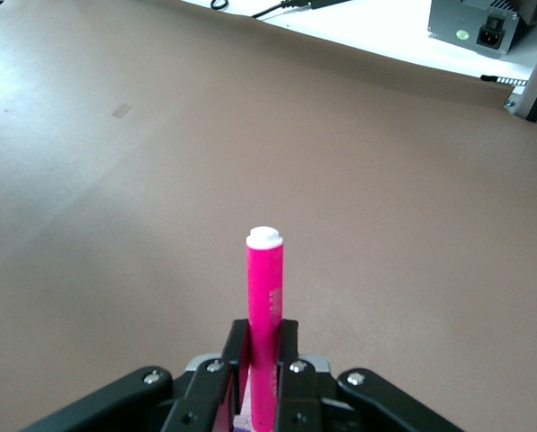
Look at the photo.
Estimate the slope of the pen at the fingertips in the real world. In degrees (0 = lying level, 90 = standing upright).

51 deg

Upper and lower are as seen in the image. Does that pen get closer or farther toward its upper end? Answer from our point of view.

closer

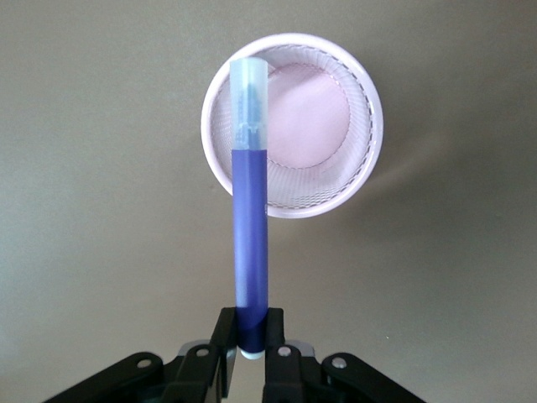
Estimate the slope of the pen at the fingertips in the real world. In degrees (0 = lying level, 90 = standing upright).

9 deg

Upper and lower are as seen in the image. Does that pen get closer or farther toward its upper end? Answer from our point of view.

closer

